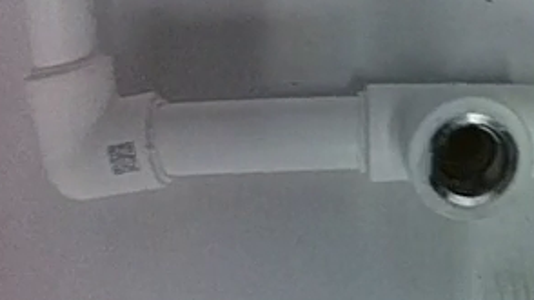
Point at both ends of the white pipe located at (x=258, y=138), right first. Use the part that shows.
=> (x=363, y=134) and (x=154, y=143)
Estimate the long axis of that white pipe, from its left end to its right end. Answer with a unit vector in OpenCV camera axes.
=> [0.99, -0.04, -0.16]
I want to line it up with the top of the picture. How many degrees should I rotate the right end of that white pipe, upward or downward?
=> Turn it 3° down.
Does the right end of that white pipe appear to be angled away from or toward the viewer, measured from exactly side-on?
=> Toward.
